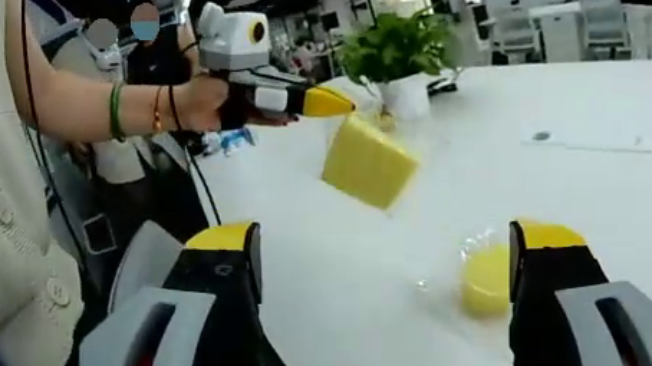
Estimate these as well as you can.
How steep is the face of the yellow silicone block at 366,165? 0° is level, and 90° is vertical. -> 74 degrees
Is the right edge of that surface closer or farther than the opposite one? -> closer
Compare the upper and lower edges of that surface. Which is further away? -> lower
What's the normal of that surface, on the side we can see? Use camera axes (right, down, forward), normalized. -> x=-0.34, y=0.27, z=-0.90
